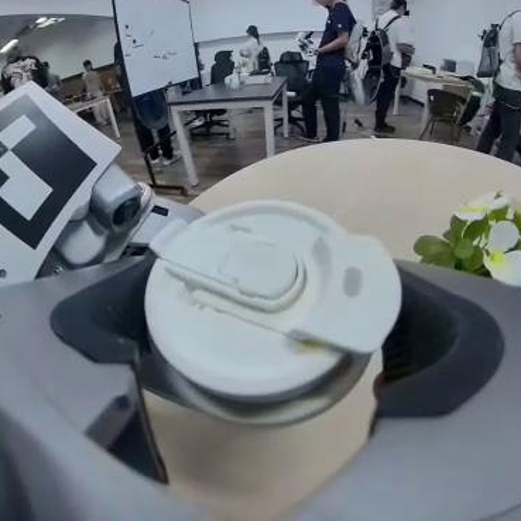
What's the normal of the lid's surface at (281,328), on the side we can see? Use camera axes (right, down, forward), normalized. (-0.08, -0.44, -0.89)
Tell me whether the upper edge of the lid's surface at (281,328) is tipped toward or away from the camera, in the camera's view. Away.
